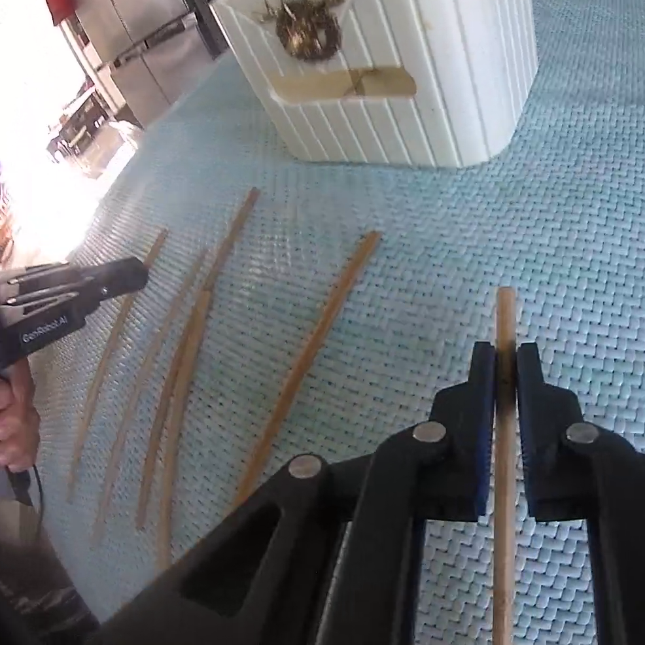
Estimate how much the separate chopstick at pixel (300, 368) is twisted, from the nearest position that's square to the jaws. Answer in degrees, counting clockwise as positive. 28
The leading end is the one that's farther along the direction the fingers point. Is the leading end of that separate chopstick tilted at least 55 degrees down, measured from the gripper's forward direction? No.
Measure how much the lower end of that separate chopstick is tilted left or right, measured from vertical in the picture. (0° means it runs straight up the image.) 27 degrees left.
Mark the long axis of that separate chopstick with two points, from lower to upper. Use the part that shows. (238, 508) and (376, 230)
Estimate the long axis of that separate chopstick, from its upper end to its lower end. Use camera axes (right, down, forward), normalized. (-0.49, 0.86, -0.14)
